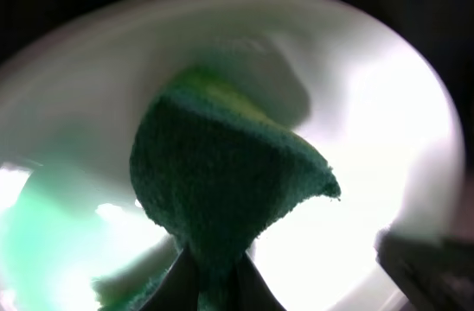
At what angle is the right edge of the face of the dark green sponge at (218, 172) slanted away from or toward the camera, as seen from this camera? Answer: 12° toward the camera
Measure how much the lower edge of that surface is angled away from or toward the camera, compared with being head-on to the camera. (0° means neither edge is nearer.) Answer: 1° toward the camera
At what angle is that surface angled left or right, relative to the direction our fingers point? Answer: 15° left
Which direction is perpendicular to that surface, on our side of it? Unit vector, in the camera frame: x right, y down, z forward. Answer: (-0.14, -0.07, -0.99)
